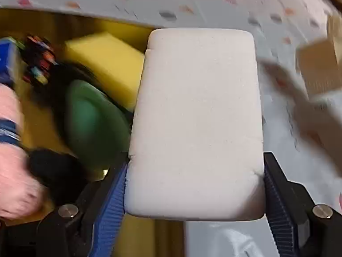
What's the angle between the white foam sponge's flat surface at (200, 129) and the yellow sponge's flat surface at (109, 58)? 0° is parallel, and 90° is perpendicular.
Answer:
31°
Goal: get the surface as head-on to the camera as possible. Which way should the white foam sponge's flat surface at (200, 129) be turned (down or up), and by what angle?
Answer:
Turn it 23° down
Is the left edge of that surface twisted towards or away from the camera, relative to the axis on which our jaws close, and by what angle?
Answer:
2° away
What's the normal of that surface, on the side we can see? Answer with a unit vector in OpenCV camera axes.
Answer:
(-0.09, -0.39, -0.92)
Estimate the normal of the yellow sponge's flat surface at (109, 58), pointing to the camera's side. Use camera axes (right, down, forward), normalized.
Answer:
(0.28, -0.68, -0.68)
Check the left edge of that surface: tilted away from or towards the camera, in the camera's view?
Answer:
Towards
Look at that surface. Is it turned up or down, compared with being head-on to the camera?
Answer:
Up
